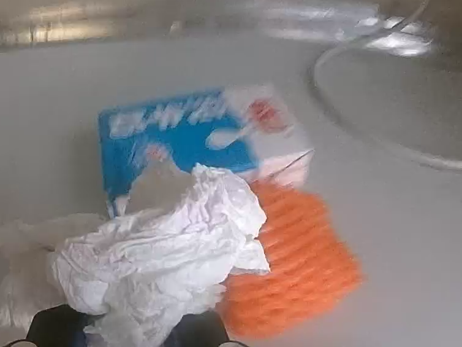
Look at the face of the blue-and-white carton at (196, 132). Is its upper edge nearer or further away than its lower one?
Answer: Further away.
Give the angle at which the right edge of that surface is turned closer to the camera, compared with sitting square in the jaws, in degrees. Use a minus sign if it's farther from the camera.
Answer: 10
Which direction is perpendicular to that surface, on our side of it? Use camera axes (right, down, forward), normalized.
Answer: [0.05, -0.66, -0.75]
